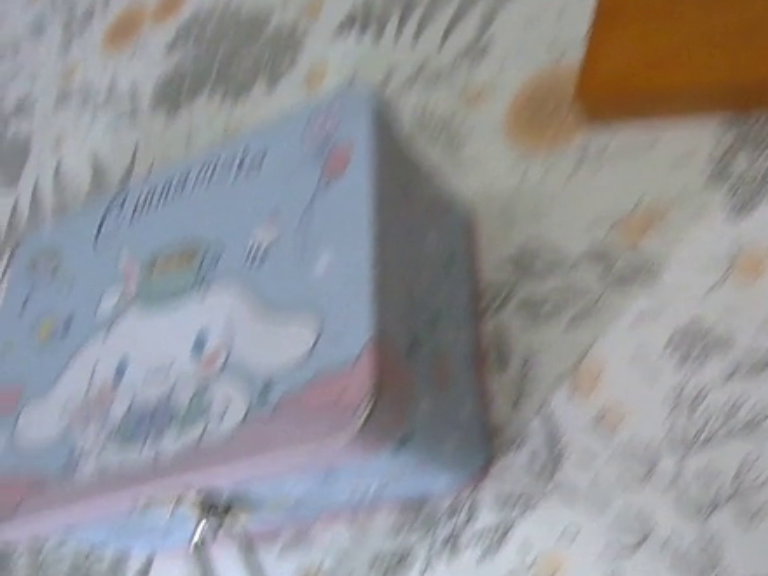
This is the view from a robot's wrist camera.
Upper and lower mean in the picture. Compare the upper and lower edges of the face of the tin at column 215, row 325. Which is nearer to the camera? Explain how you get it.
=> Normal (right, down, forward): [-0.57, -0.42, -0.71]
Result: Lower
